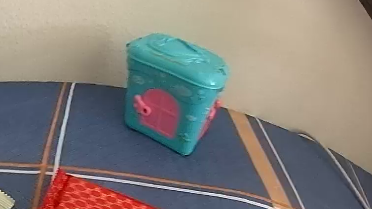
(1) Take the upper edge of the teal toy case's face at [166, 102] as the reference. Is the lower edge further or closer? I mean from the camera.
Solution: further
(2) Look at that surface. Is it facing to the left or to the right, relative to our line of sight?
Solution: left
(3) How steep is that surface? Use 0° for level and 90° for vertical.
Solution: 87 deg
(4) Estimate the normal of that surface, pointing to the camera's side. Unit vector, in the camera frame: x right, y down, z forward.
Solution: (-0.32, 0.42, -0.85)
